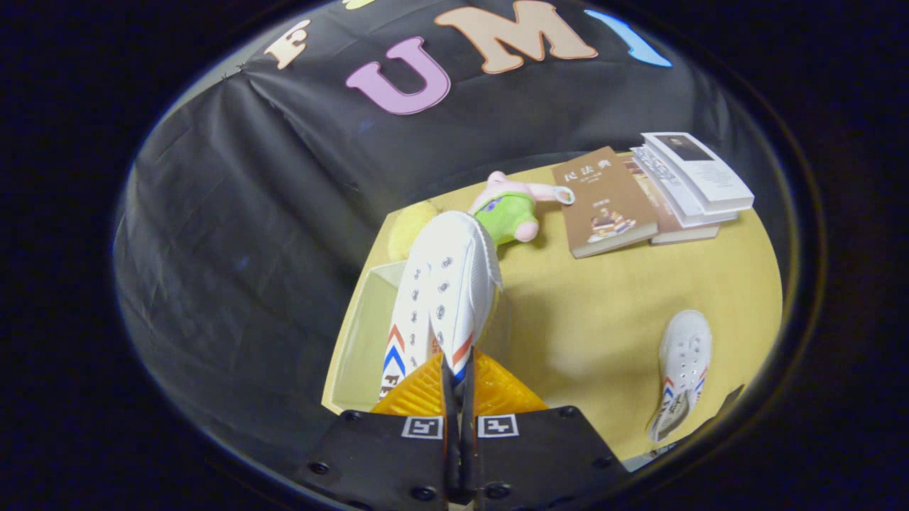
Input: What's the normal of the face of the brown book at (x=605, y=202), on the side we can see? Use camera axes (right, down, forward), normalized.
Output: (-0.69, -0.49, -0.53)
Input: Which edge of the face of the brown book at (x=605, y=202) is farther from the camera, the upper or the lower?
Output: Upper.
